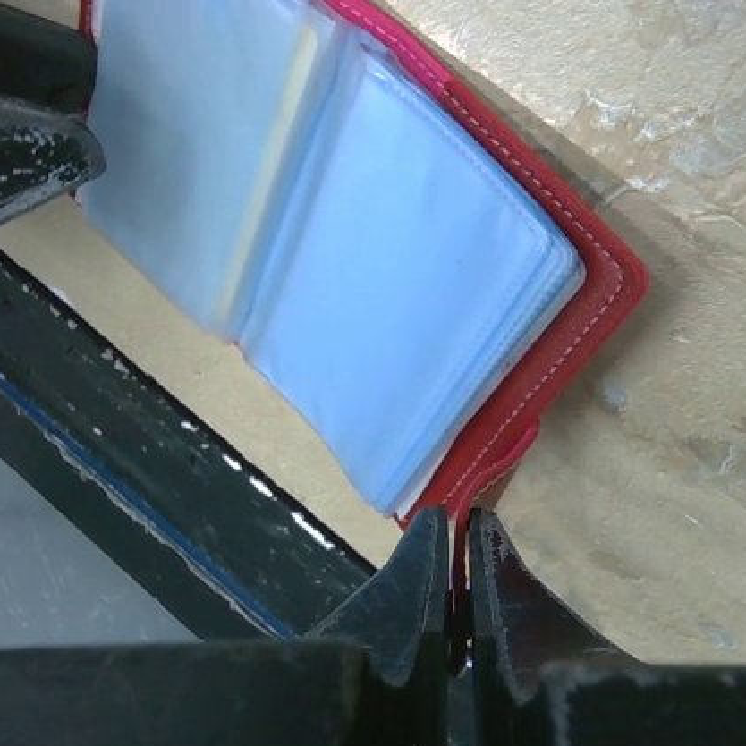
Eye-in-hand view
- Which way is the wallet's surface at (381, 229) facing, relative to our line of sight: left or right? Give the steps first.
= Normal (right, down, forward): [-0.62, 0.31, -0.72]
Result: left
